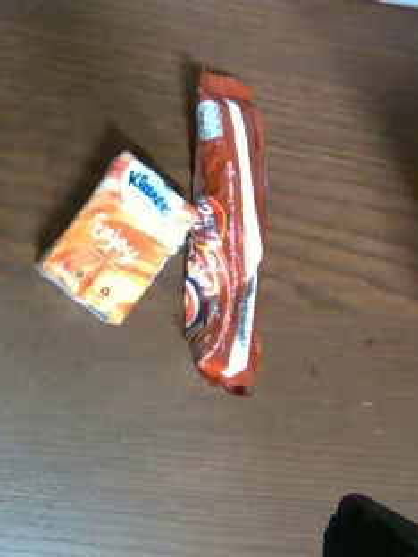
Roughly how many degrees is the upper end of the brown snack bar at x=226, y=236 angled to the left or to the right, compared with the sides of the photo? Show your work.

Ends: upper x=234, y=69; lower x=219, y=392
Result: To the right by 3°.

